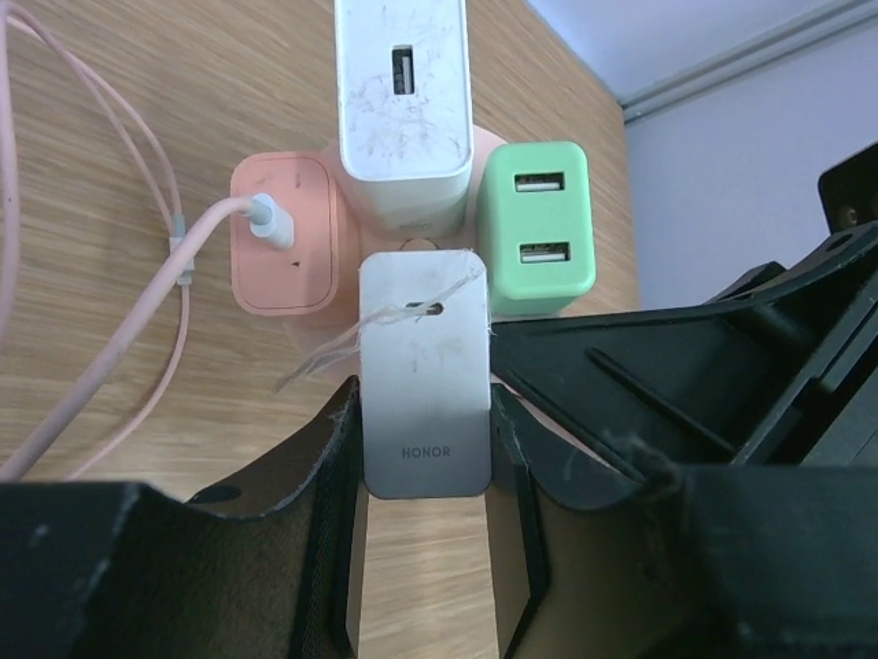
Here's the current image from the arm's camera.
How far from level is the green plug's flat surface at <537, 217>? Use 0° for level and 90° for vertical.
47 degrees
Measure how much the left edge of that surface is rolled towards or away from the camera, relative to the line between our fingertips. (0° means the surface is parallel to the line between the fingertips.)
0 degrees
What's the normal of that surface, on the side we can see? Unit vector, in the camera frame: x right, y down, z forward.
x=0.01, y=-0.06, z=-1.00
